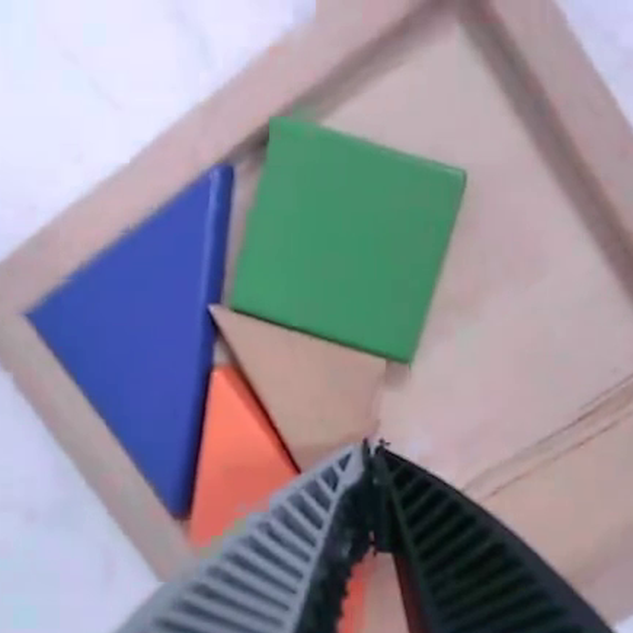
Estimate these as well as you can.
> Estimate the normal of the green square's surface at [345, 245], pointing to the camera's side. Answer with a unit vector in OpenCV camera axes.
(-0.19, 0.07, -0.98)
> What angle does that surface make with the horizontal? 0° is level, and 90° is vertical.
2 degrees
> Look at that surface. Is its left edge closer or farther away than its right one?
farther away
